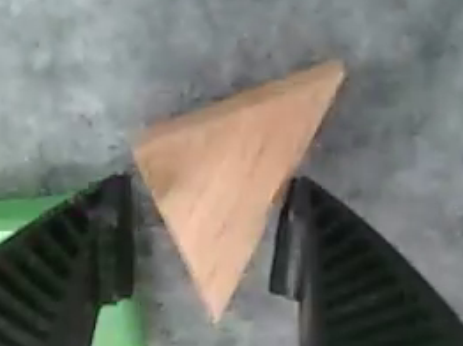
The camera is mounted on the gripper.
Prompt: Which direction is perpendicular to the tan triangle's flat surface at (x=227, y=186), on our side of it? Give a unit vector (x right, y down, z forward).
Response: x=0.01, y=0.47, z=-0.88

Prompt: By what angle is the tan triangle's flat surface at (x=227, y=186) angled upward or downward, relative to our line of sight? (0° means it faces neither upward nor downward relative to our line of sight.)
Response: 29 deg down

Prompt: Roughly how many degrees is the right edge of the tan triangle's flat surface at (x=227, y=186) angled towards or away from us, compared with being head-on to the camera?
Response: 0 deg

